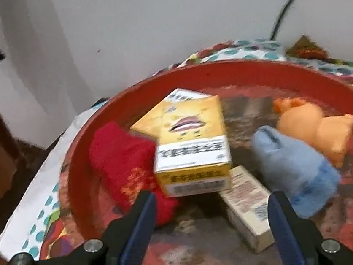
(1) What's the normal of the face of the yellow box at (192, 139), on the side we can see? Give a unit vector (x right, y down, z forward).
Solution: x=-0.22, y=-0.76, z=-0.61
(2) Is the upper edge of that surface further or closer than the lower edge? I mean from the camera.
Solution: further
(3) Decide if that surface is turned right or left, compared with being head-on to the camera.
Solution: left
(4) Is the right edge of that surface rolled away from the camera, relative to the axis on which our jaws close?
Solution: no
